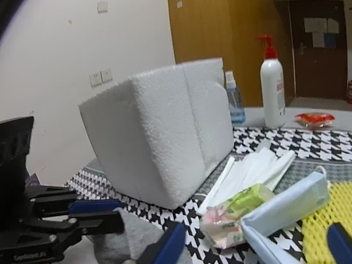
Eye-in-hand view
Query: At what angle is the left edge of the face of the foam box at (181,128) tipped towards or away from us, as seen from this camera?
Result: Towards us by 49°
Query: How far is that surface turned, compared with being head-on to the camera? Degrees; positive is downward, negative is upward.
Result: -1
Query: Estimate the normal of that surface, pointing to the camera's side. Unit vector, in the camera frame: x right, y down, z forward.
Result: x=0.73, y=0.00, z=-0.68
